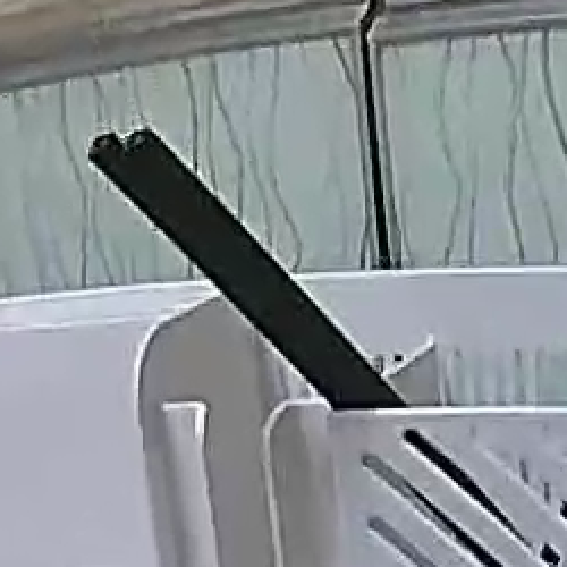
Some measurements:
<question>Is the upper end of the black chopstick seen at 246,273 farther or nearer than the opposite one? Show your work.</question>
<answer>Ends: upper 104,131; lower 387,419
Axis, lower to upper (right, down, forward): (-0.65, -0.69, -0.32)
Result: nearer</answer>
